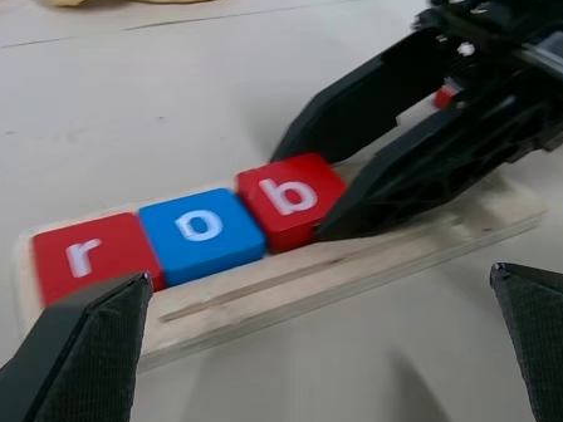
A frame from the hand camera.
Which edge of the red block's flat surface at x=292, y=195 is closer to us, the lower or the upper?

lower

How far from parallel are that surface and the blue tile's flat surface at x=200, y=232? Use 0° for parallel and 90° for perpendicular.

4°

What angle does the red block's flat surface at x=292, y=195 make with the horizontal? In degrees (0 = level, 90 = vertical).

5°

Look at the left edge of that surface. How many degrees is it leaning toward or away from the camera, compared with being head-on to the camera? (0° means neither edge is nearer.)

3° toward

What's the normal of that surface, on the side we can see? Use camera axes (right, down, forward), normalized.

[0.02, -0.74, -0.67]

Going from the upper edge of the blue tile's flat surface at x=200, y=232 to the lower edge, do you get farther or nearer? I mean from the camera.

nearer

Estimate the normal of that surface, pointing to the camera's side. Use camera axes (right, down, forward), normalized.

[0.05, -0.78, -0.62]

